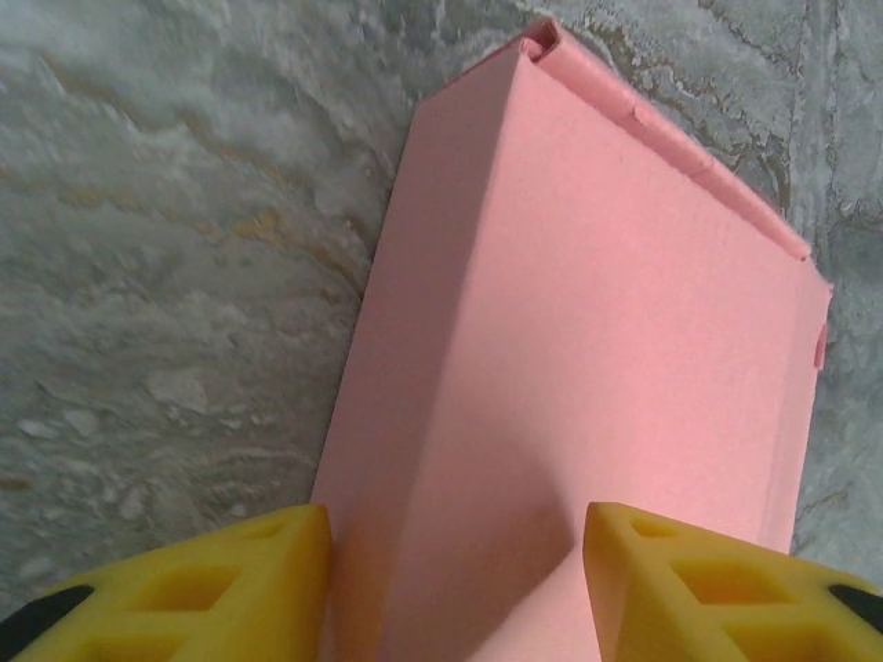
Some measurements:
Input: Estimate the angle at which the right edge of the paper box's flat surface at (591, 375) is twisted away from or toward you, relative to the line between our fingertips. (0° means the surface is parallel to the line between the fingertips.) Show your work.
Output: Normal (right, down, forward): (0.54, 0.04, -0.84)
Line between the fingertips: (1.00, 0.00, -0.03)
Result: away by 34 degrees
